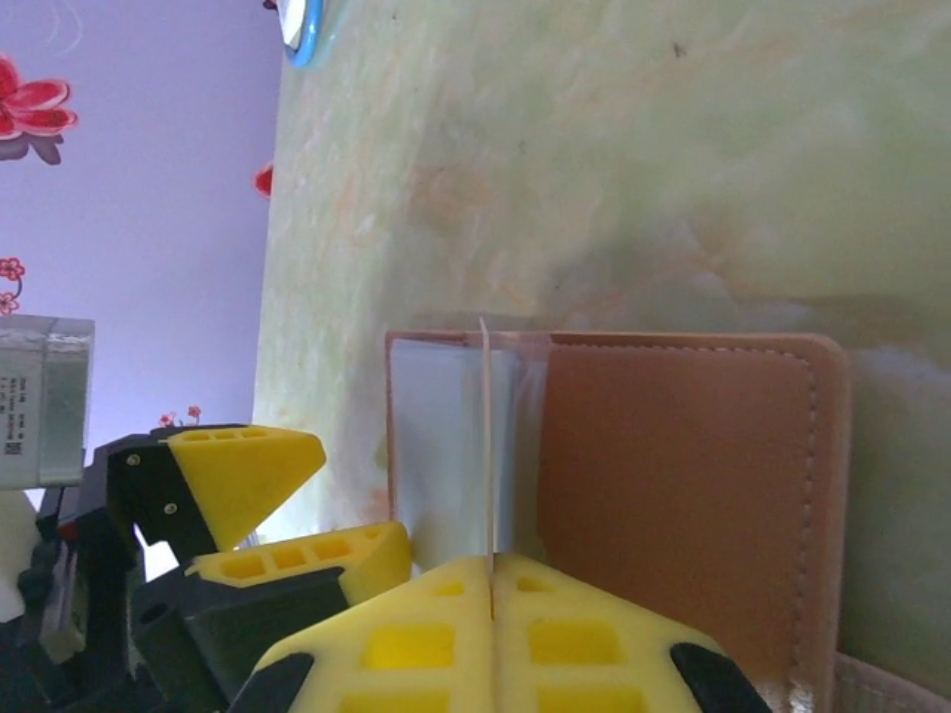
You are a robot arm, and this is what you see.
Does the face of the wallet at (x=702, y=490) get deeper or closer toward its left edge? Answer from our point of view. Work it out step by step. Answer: Normal (right, down, forward): (-0.86, 0.00, -0.51)
Result: deeper
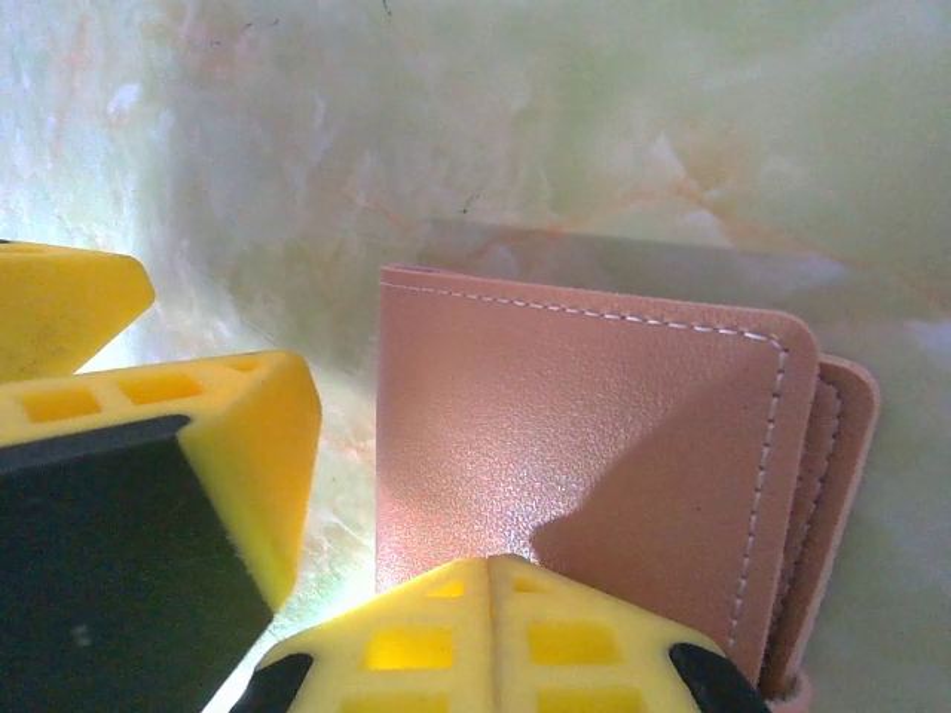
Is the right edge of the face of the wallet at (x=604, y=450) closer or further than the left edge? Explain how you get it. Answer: Normal (right, down, forward): (-0.64, 0.16, -0.75)
Result: closer
